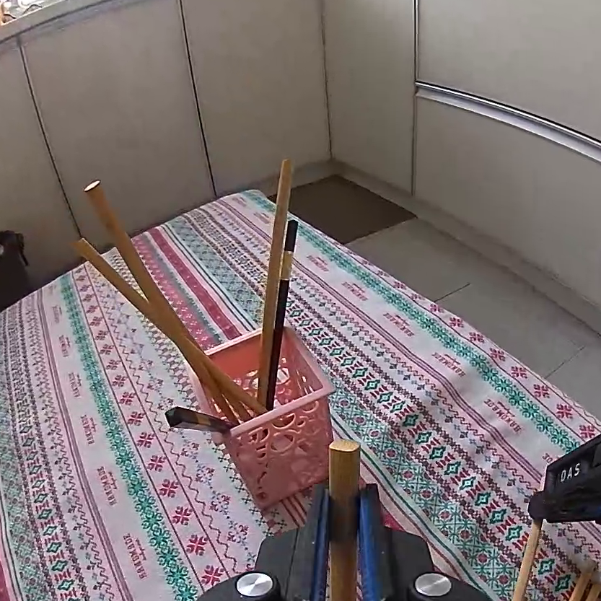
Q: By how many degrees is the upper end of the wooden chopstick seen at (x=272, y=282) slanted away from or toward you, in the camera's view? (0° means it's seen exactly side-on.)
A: 1 degree toward me.
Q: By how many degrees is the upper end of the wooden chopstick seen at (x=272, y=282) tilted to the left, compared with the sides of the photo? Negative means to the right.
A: -7
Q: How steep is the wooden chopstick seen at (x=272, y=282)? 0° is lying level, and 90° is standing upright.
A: 52 degrees.
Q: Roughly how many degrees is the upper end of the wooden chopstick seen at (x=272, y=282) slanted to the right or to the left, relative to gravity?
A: 20 degrees to the right.
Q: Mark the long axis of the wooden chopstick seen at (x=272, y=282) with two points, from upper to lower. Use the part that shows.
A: (x=289, y=159) and (x=260, y=406)
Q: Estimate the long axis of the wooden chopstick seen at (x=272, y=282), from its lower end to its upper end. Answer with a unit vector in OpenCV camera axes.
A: [0.11, -0.99, -0.05]
